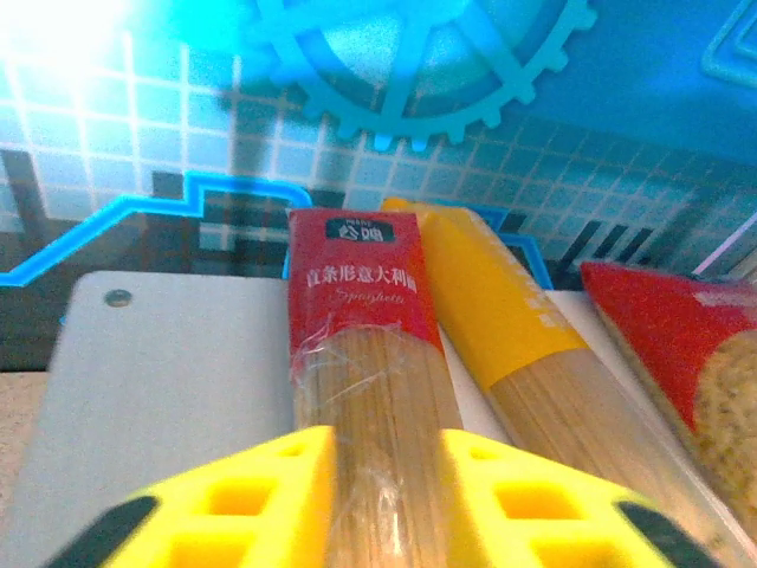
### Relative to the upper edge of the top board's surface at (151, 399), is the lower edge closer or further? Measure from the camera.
closer

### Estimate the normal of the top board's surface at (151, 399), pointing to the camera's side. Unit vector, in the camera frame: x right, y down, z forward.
[0.28, -0.69, -0.66]

